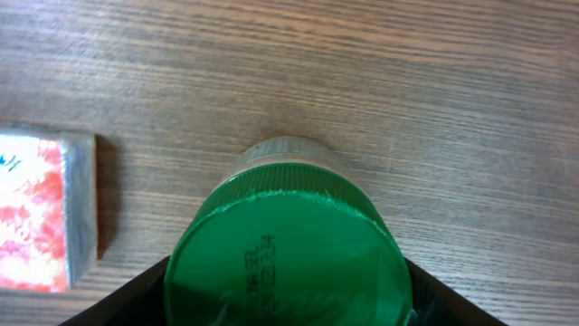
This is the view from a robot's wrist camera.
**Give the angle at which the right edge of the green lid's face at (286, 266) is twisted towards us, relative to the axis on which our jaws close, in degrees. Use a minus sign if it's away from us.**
0

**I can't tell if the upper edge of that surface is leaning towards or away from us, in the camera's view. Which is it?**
towards

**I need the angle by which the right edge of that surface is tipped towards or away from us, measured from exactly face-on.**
0°

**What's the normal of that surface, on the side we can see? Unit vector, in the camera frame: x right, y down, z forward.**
(0.01, 0.23, -0.97)

